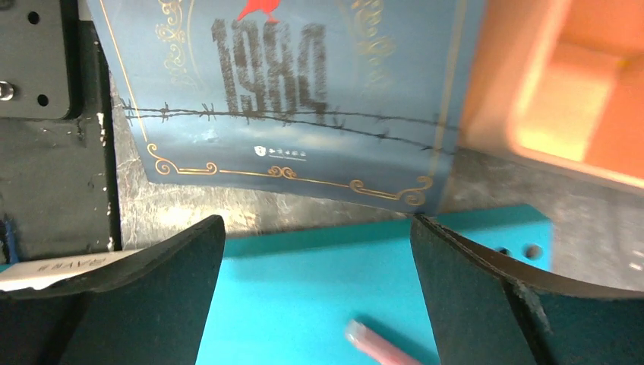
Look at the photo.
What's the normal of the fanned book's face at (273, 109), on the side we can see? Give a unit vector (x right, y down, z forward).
x=-0.18, y=0.58, z=-0.79

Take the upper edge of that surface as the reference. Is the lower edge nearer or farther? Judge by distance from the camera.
farther

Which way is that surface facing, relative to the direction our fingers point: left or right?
left

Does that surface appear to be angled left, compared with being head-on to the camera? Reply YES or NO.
YES

